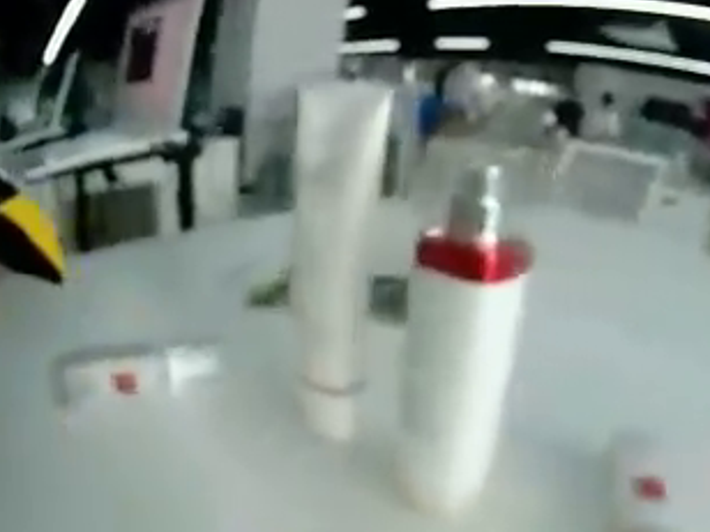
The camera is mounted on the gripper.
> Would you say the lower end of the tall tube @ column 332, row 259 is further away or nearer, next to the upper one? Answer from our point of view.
further away
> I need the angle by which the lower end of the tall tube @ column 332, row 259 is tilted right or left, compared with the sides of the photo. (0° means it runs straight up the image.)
3° left
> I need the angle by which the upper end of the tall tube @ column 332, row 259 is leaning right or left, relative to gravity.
1° right
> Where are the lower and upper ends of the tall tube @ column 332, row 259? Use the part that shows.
column 330, row 438 and column 348, row 81
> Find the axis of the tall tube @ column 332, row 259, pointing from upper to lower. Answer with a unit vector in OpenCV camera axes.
(-0.05, 0.96, 0.27)
